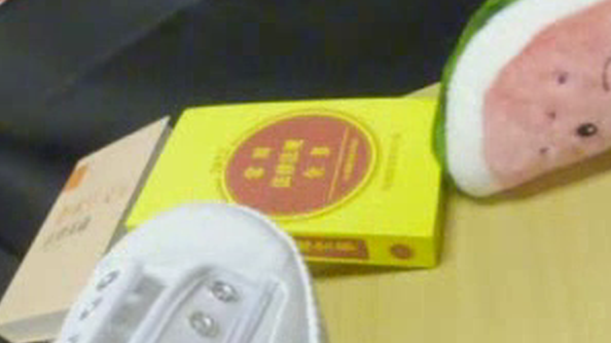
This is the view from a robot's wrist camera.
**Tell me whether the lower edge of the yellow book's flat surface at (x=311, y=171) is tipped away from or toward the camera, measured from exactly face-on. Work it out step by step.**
Normal (right, down, forward): [-0.24, -0.69, -0.68]
Result: toward

